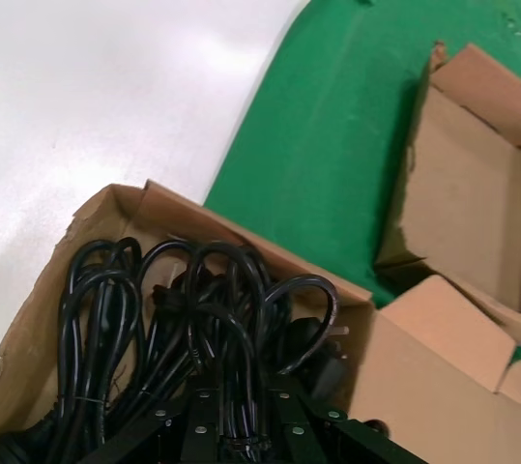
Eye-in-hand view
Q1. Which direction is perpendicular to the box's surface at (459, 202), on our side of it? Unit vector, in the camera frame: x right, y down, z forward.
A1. (0.43, -0.23, -0.88)

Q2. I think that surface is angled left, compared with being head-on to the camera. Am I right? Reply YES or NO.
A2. NO

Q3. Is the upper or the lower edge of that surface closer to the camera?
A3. the lower edge

